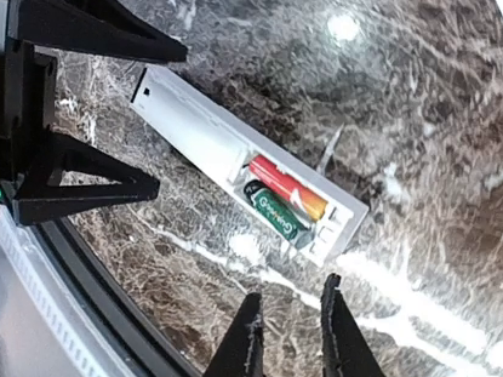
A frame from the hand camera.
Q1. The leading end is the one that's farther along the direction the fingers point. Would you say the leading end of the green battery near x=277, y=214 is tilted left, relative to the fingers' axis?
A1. yes

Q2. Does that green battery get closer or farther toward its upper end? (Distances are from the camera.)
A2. farther

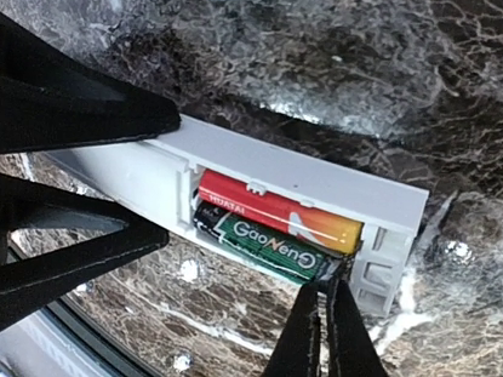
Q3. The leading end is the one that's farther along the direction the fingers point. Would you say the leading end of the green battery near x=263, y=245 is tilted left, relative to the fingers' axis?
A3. yes

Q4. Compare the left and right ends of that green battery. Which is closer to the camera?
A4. right

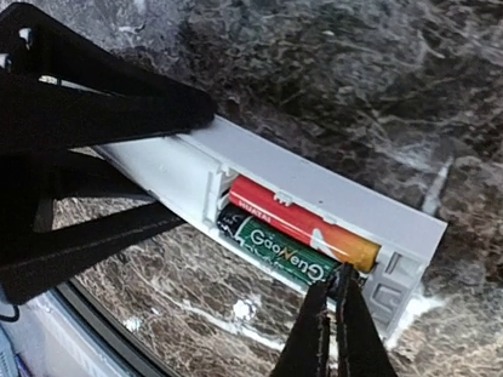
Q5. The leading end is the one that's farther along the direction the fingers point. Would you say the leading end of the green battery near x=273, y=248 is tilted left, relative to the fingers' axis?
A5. yes

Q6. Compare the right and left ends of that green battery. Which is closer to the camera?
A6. right

